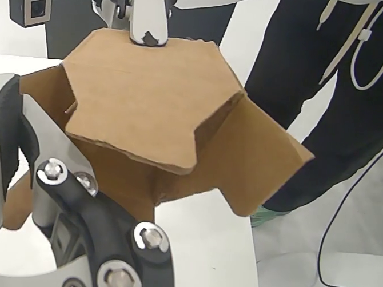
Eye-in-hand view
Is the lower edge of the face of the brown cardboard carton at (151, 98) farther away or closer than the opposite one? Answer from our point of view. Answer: Closer
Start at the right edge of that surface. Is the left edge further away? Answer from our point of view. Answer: No
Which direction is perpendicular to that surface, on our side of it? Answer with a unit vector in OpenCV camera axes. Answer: (0.28, -0.74, -0.61)
